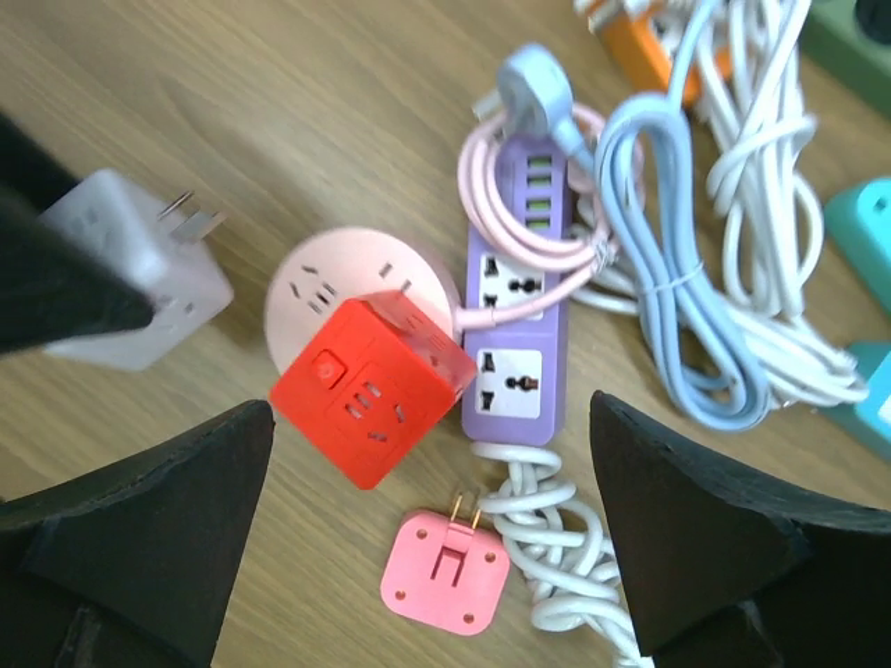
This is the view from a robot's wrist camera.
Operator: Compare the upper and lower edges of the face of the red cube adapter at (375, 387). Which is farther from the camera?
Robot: lower
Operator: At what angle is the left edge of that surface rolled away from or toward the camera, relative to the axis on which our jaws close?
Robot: 8 degrees away
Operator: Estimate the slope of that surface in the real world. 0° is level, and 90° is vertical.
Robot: 11 degrees
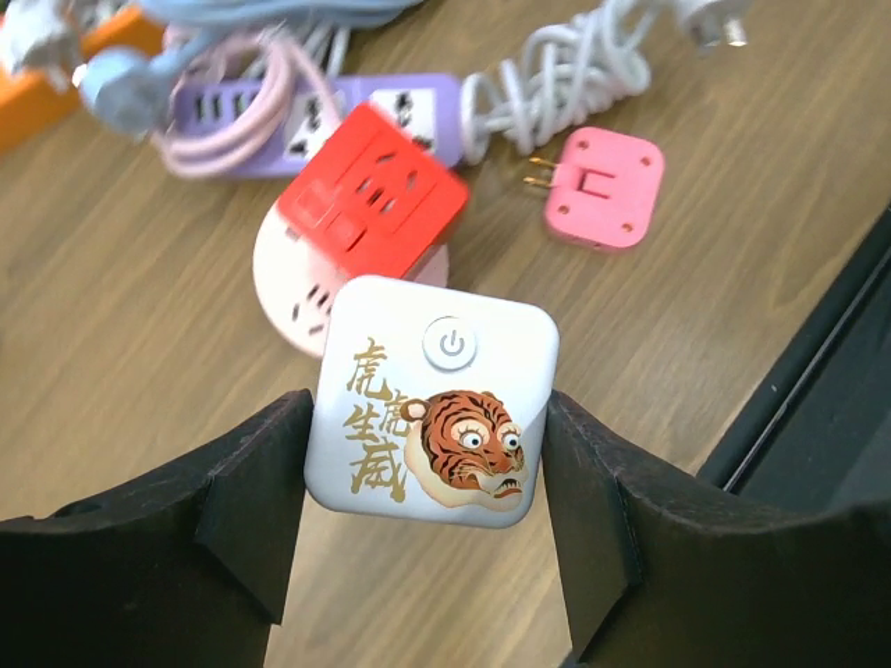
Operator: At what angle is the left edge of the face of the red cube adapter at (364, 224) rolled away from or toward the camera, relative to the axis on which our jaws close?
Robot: 0 degrees
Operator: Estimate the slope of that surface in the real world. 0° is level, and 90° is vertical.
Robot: 10 degrees
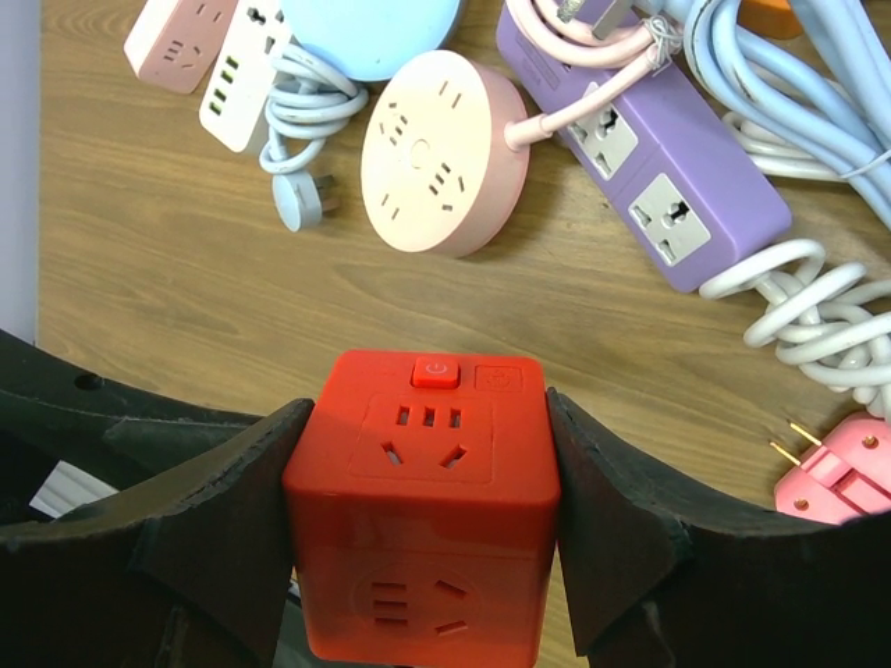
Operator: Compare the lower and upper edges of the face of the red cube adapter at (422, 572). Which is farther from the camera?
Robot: lower
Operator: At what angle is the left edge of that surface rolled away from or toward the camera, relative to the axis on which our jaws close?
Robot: 4 degrees away
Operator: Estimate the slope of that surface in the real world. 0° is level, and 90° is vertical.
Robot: 28 degrees
